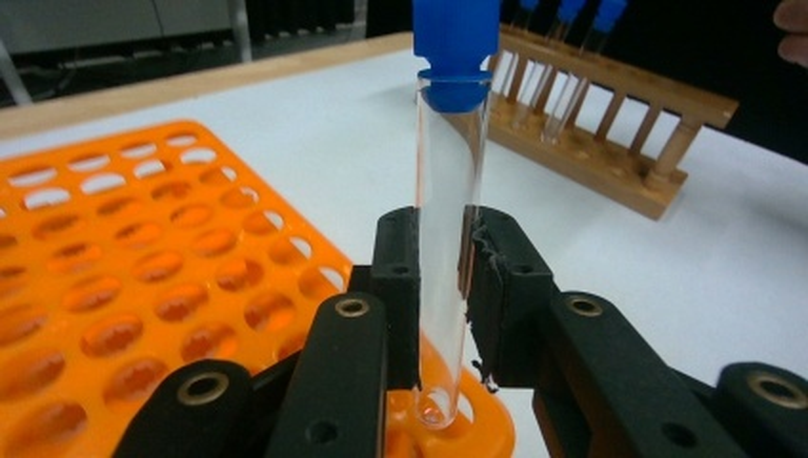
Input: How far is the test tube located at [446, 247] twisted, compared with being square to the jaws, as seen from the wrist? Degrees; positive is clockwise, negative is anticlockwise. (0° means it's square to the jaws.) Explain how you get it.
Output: Ends: lower [436, 428]; upper [454, 72]
Axis, upper to lower (right, down, forward): [0.00, 0.89, 0.46]
Fingers: [0.00, -0.30, 0.95]
Result: 0
